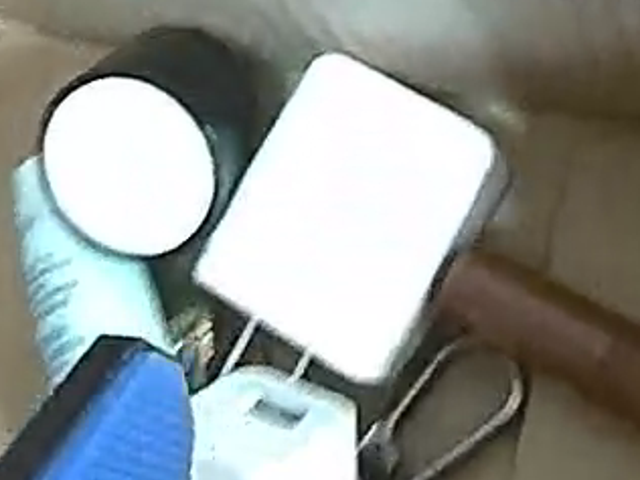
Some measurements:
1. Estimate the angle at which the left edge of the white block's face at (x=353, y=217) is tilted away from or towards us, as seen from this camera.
10° away
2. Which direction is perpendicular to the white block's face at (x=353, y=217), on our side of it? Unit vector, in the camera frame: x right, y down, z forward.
[-0.19, -0.08, -0.98]
